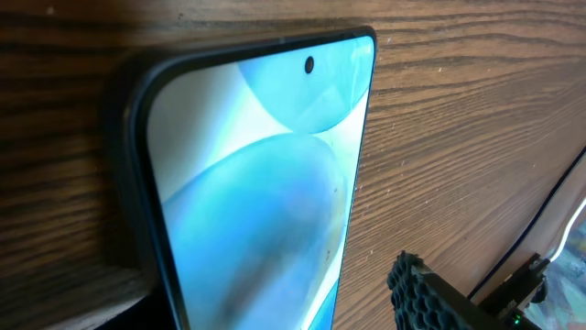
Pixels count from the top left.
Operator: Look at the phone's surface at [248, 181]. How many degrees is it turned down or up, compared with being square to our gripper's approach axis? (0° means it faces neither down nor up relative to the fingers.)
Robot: 2 degrees down
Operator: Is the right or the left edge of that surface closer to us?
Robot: left
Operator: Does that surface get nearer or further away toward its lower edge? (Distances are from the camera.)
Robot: further away
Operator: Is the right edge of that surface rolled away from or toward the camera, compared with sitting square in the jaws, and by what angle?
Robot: 40 degrees away
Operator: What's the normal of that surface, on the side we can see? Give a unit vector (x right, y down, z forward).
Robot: x=0.64, y=0.37, z=-0.68
